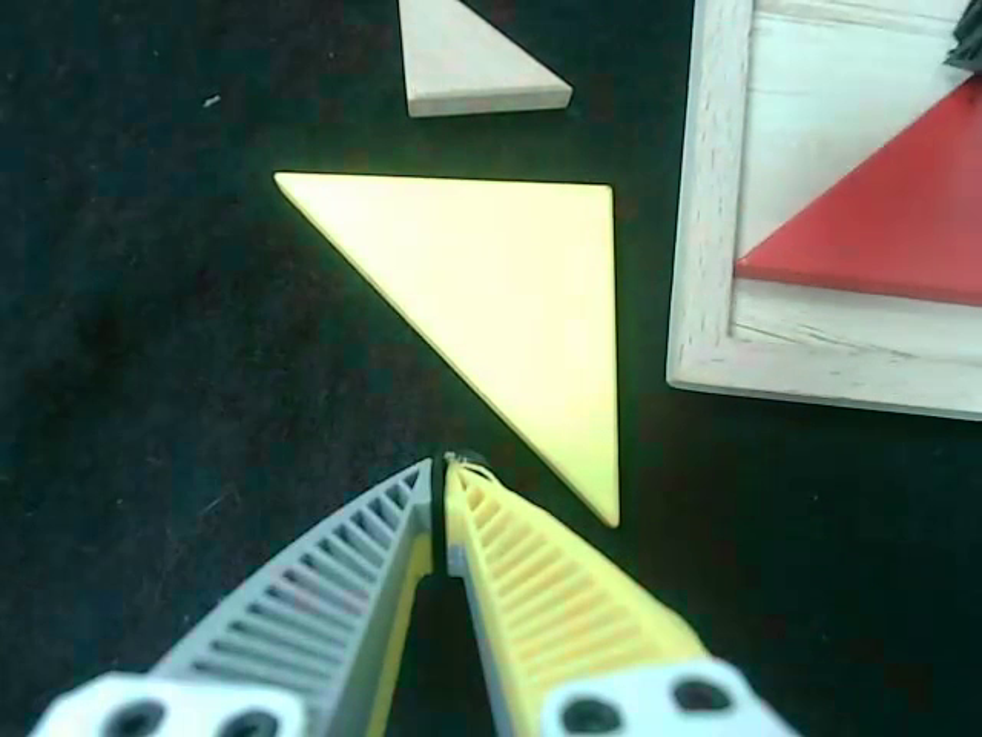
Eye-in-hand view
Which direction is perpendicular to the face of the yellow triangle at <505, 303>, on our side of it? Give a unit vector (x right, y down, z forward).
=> x=0.04, y=-0.12, z=-0.99
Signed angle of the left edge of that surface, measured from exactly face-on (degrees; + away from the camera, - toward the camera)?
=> -3
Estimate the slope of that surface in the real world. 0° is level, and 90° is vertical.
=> 1 deg.
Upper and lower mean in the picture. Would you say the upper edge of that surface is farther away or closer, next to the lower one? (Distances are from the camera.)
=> Farther away.
